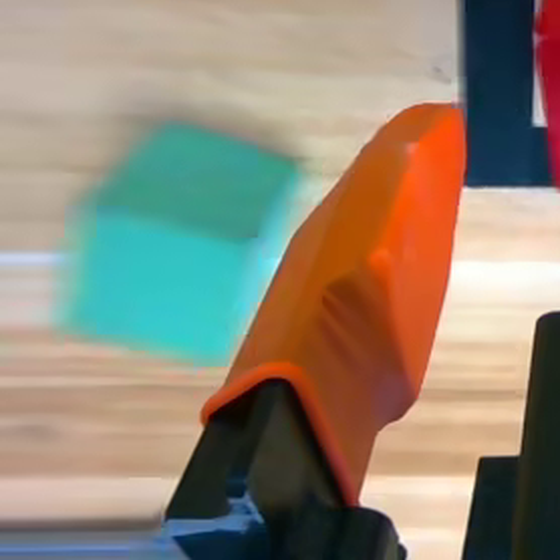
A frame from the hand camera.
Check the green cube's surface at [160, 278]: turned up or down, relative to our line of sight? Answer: down
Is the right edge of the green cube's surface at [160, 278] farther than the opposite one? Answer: no
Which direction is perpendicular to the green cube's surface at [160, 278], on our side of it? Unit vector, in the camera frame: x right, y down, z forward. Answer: [-0.29, 0.58, -0.76]
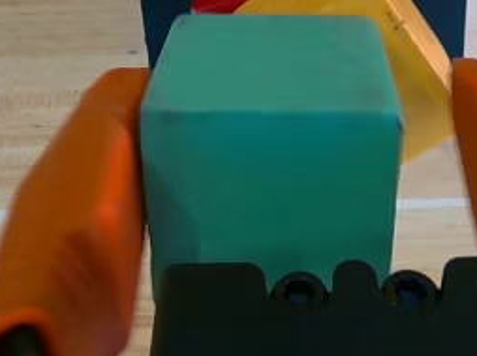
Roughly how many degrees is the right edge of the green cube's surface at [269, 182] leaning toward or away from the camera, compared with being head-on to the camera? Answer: toward by 2°
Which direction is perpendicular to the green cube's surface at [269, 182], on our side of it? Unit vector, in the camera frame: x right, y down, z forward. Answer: [-0.06, 0.55, -0.83]
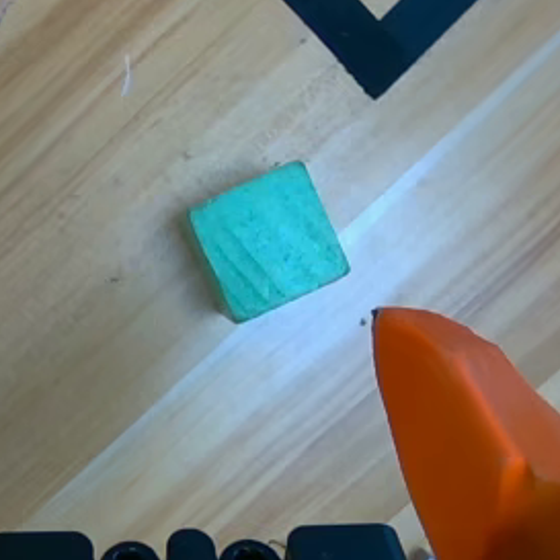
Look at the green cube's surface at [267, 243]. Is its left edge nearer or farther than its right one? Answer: nearer
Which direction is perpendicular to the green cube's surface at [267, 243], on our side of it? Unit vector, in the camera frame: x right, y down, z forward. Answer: [0.18, 0.02, -0.98]
